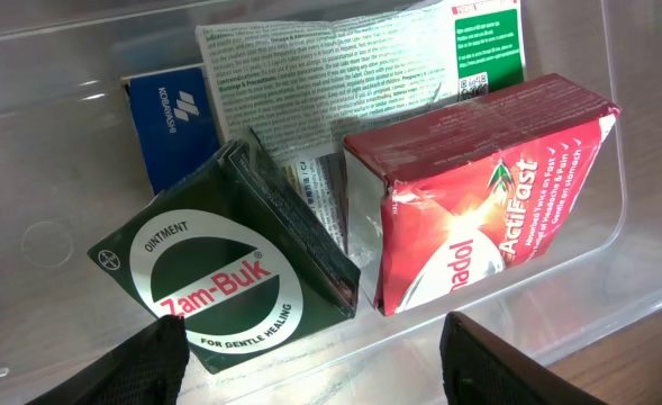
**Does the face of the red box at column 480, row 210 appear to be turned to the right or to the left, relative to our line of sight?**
right

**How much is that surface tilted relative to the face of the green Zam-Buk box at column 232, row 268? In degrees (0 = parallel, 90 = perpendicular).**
21 degrees

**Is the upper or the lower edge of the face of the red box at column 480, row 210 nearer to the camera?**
upper

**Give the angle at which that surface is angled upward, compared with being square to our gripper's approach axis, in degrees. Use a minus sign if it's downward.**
-4

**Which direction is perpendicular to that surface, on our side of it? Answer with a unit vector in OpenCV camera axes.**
x=0.38, y=0.48, z=-0.79

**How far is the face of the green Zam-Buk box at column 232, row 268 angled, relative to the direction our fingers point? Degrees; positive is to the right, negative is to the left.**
-2

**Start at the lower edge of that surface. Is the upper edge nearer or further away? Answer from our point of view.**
nearer

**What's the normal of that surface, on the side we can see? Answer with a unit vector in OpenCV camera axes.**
x=0.03, y=0.43, z=-0.90

